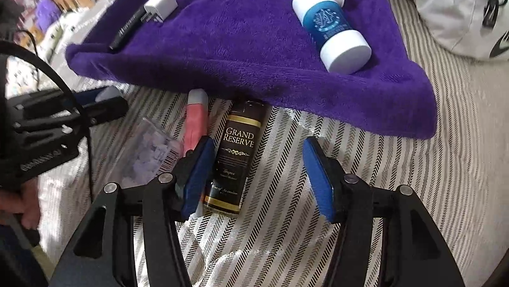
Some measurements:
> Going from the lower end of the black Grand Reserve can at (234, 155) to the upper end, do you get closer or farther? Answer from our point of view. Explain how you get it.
Ends: upper (249, 98); lower (220, 212)
Axis, lower to upper (right, down, forward): x=0.22, y=-0.95, z=0.21
Result: farther
